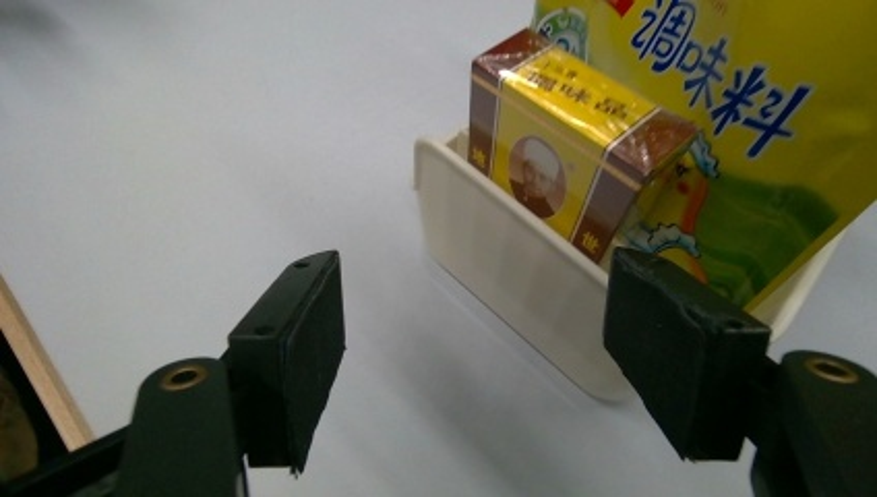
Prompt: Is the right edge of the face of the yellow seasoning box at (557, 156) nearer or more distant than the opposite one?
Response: Nearer

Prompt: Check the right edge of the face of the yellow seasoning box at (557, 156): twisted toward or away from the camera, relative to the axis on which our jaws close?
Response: Toward

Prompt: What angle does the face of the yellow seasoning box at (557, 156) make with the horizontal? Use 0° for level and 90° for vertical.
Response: 88°

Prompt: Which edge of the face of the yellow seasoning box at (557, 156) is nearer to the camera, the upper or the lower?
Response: Upper

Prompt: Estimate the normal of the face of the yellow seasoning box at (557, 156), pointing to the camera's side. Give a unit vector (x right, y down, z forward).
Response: x=-0.70, y=0.57, z=-0.43

